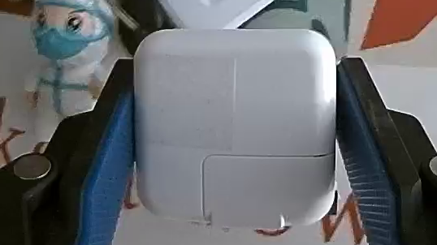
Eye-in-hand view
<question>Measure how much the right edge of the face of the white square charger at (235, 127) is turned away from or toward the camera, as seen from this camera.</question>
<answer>5° toward the camera.</answer>
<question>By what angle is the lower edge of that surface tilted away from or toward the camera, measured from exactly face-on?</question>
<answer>1° away from the camera.</answer>
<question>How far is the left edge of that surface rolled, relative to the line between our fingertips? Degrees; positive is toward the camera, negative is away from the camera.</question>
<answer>-5</answer>
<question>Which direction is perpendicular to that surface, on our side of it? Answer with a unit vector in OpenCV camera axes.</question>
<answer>(-0.12, 0.00, -0.99)</answer>
